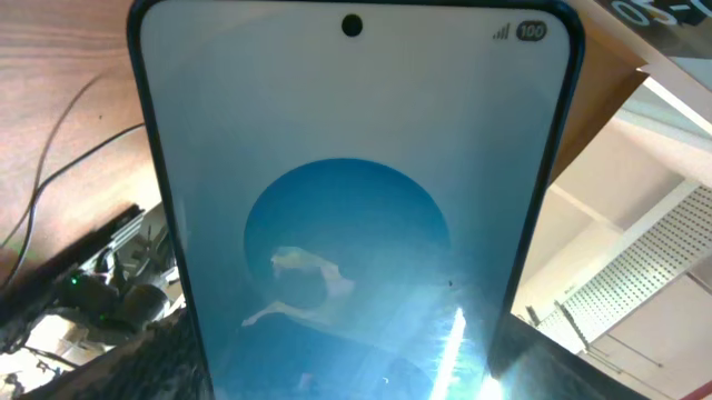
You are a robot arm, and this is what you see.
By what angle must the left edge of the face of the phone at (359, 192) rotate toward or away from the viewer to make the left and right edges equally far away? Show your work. Normal (right, down, forward): [0.00, 0.41, -0.91]
Result: 0°.
